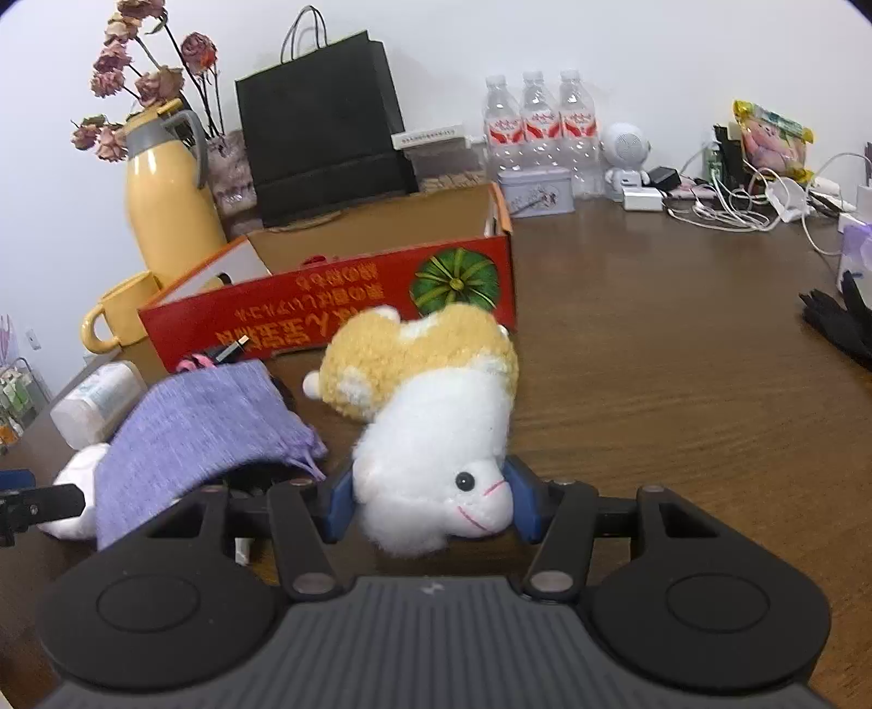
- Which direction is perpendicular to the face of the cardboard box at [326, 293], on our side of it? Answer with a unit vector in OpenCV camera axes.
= (-0.07, 0.57, -0.82)
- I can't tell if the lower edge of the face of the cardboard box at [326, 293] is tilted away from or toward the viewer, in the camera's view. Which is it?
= Away from the viewer
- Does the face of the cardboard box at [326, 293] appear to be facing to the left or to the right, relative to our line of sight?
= To the left
